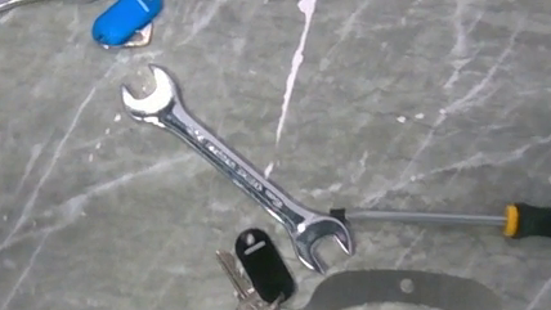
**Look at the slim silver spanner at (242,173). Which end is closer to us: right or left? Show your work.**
Ends: left (129,78); right (345,260)
Axis, right to left (right, down, forward): [-0.75, -0.61, 0.26]
Result: The right end

